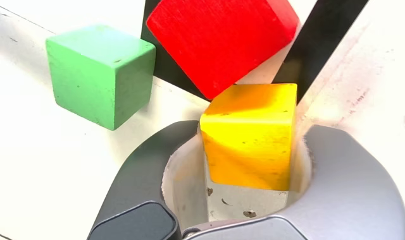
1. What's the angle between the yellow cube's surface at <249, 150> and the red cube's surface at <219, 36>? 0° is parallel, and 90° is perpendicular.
1 deg
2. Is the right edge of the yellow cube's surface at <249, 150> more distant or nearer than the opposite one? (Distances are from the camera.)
nearer
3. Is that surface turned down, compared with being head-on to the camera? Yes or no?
yes
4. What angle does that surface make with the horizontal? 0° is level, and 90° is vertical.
1 deg
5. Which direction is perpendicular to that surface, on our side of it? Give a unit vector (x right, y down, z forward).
x=-0.34, y=0.47, z=-0.82
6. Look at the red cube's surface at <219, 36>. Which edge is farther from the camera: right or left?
left
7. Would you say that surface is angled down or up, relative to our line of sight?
down
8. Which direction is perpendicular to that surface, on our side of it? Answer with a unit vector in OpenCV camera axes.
x=-0.34, y=0.49, z=-0.81
